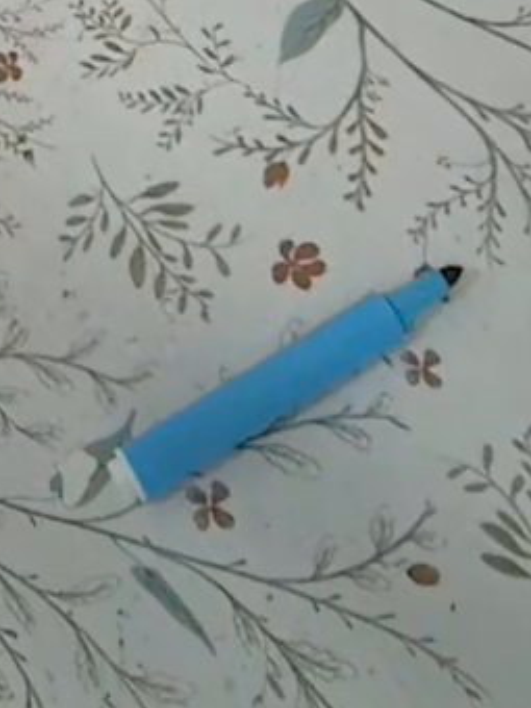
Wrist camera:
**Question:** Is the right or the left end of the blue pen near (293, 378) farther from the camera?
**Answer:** Right

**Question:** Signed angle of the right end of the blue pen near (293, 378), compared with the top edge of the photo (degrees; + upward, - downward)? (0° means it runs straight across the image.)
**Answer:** 32

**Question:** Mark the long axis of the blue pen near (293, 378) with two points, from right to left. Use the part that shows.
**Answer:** (463, 272) and (129, 481)

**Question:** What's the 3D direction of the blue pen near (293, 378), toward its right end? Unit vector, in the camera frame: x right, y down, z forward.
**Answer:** x=0.84, y=-0.53, z=0.16

